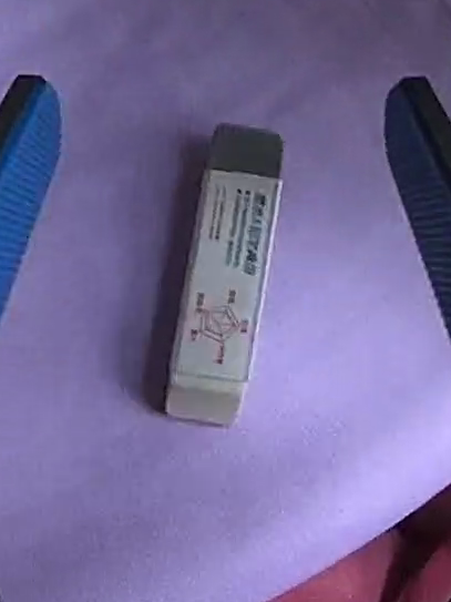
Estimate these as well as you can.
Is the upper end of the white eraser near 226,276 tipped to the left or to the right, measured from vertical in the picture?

to the right

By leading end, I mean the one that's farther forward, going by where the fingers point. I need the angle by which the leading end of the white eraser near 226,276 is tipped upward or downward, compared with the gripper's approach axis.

upward by 43°

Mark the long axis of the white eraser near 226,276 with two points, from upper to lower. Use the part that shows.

250,128 and 199,422

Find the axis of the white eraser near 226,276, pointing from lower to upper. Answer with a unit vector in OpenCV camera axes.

[0.16, -0.99, -0.01]

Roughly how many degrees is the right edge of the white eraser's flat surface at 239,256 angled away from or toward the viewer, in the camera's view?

away from the viewer by 3°

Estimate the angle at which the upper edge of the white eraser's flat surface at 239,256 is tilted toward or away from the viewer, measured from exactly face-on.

away from the viewer by 3°

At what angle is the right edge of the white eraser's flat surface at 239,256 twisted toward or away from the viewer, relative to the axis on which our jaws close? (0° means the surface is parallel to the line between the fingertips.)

away from the viewer by 2°

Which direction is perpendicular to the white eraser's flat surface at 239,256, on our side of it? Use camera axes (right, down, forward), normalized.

[0.03, 0.01, -1.00]

